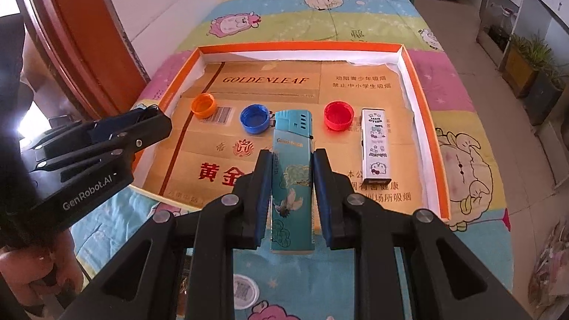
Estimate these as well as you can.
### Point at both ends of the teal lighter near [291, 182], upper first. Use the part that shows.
[292, 109] and [290, 253]

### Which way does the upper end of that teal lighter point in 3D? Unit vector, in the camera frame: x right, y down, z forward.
(0.03, -0.95, 0.32)

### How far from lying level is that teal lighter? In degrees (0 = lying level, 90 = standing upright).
10°

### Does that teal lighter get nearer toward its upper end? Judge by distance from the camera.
nope

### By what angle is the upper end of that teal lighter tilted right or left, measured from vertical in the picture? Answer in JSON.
{"direction": "right", "degrees": 1}

